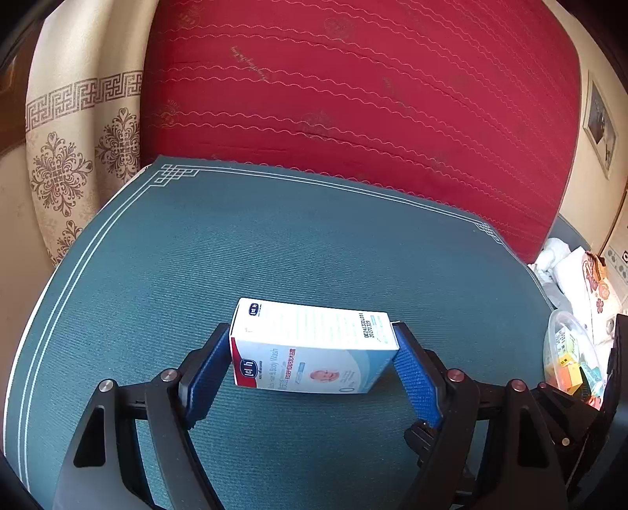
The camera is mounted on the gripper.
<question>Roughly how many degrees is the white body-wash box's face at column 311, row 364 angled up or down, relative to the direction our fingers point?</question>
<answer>15° down</answer>
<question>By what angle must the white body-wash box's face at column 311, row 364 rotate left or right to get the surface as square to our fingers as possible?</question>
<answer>Turn it 2° left</answer>
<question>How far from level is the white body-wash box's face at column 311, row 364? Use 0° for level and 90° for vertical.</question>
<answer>79°</answer>
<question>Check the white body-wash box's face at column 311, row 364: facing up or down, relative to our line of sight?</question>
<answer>Down</answer>
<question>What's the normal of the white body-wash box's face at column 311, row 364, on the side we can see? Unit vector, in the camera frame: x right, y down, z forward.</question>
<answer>(0.05, 0.48, -0.88)</answer>
